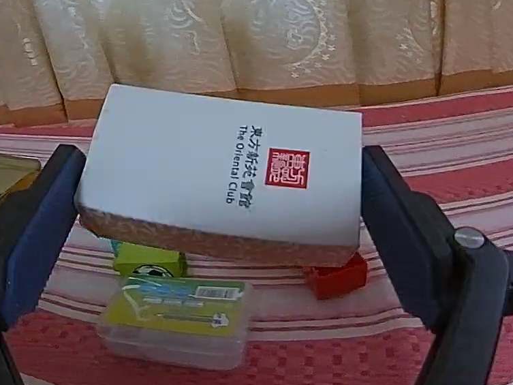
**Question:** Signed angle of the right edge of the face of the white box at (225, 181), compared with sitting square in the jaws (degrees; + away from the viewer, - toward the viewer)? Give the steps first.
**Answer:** Normal (right, down, forward): x=0.06, y=-0.35, z=-0.94
Line between the fingertips: x=1.00, y=-0.02, z=0.09
Result: -2

